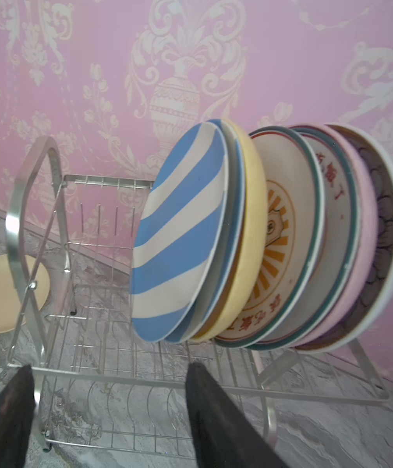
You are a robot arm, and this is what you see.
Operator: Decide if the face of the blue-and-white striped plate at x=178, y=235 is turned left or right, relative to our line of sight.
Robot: Left
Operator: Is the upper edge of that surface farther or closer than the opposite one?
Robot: Farther
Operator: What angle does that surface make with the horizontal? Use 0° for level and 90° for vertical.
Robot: 75°
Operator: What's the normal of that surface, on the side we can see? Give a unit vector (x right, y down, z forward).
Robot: x=-0.86, y=-0.28, z=-0.43
